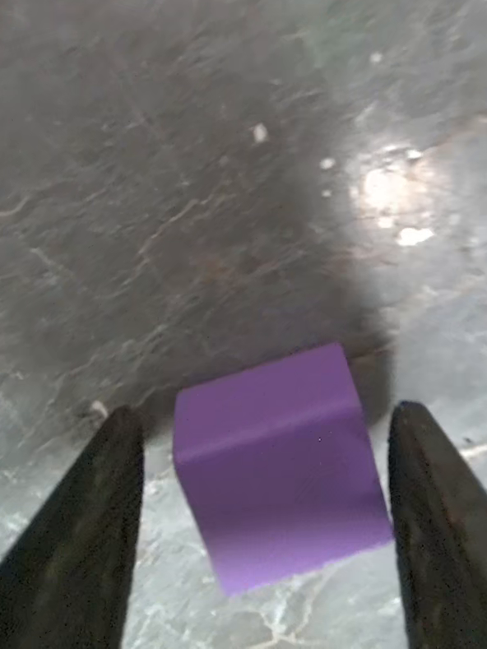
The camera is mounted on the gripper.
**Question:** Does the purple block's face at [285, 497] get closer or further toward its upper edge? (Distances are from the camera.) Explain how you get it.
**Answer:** Normal (right, down, forward): (0.01, 0.51, -0.86)
Result: Closer.

